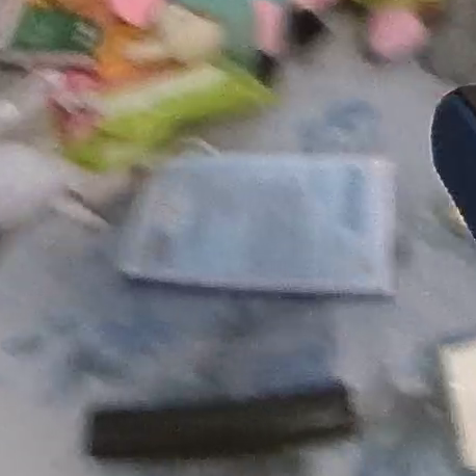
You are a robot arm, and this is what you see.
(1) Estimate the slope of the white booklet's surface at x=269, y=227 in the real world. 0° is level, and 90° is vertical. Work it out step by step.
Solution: Normal (right, down, forward): x=-0.09, y=-0.42, z=-0.90
Up: x=-0.09, y=-0.42, z=-0.90
Result: 0 degrees
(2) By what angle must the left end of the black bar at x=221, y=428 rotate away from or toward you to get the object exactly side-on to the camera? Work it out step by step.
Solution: Ends: left x=85, y=434; right x=355, y=407
Axis, right to left (right, down, forward): x=-0.99, y=0.14, z=0.04
Result: Turn it toward me by 6 degrees
